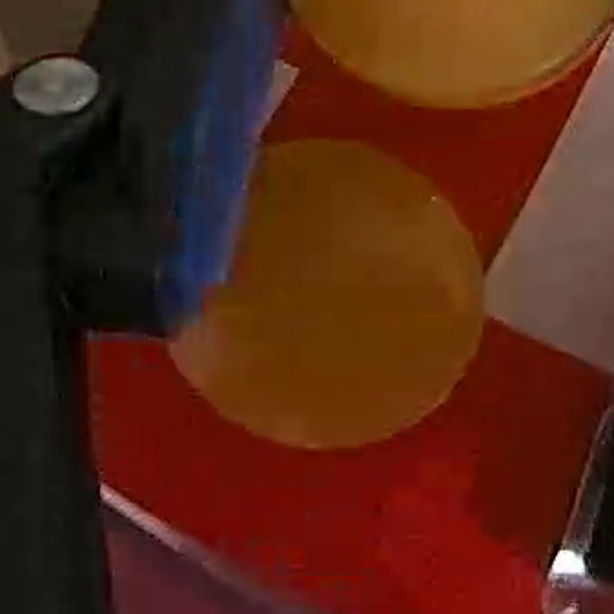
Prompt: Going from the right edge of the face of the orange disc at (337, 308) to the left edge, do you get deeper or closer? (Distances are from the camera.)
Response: Deeper.

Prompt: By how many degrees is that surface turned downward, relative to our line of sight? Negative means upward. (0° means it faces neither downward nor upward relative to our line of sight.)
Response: 3

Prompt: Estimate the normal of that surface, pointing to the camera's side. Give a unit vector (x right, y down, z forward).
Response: x=-0.20, y=0.05, z=-0.98

